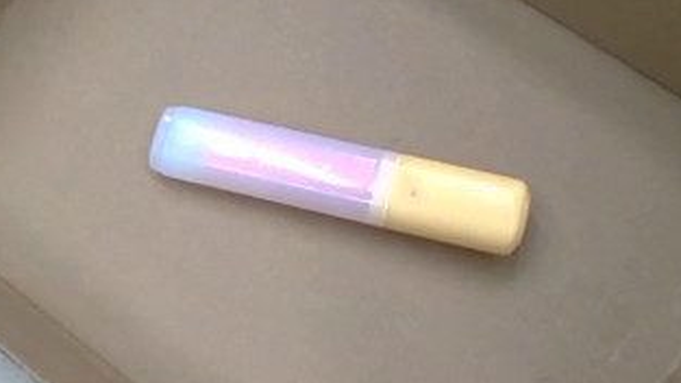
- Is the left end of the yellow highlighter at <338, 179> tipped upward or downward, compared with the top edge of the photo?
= Up.
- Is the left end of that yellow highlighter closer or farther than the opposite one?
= Farther.
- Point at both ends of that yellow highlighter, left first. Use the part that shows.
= <153, 137> and <526, 223>
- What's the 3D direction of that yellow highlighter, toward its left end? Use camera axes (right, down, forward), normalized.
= (-0.96, -0.22, 0.16)
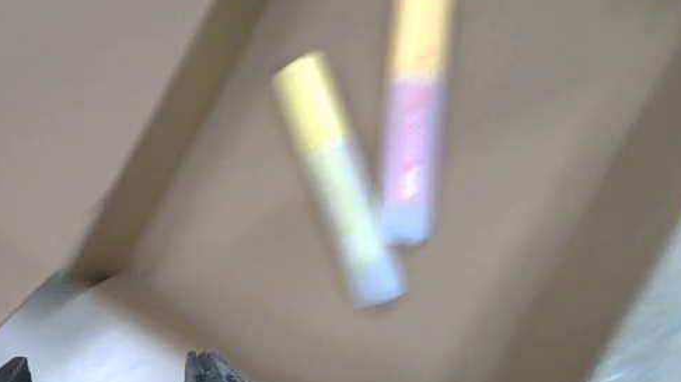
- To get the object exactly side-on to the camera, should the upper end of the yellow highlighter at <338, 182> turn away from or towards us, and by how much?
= Turn it towards us by 4 degrees.
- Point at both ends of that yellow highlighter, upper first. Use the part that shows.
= <293, 60> and <383, 303>
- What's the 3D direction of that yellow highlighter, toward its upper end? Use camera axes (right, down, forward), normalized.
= (-0.35, -0.94, 0.05)
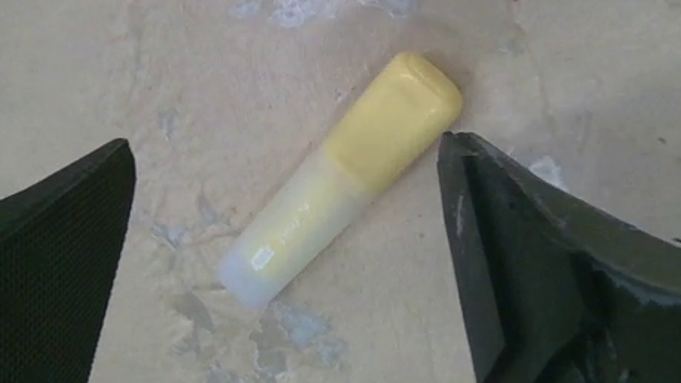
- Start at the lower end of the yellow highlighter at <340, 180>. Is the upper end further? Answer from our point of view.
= No.
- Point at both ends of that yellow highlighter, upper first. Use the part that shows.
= <440, 71> and <234, 295>
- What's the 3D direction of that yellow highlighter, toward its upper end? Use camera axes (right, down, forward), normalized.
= (0.54, -0.57, -0.62)
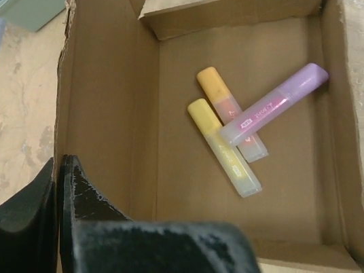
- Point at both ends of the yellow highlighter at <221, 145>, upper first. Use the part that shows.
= <193, 102> and <252, 194>
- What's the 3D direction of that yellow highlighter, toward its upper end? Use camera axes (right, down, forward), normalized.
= (-0.48, -0.86, 0.16)
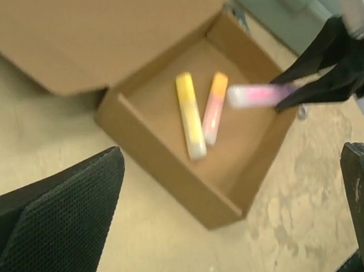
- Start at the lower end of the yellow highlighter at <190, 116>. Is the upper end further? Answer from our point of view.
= Yes.
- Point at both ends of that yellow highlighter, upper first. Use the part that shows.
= <182, 73> and <198, 159>
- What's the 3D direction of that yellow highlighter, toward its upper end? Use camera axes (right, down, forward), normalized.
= (-0.17, -0.92, 0.35)
